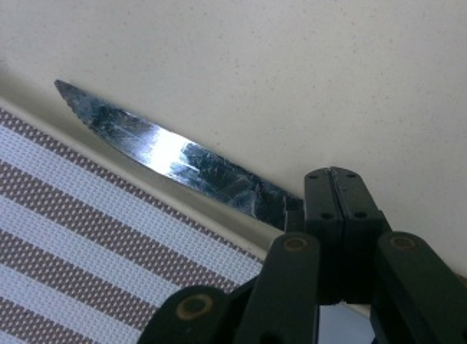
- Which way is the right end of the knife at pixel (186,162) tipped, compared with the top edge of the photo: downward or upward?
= Down.
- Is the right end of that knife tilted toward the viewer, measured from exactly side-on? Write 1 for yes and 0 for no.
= 1
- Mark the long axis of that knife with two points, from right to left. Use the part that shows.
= (294,217) and (48,92)
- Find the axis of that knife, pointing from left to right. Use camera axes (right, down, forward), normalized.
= (0.88, 0.46, -0.12)
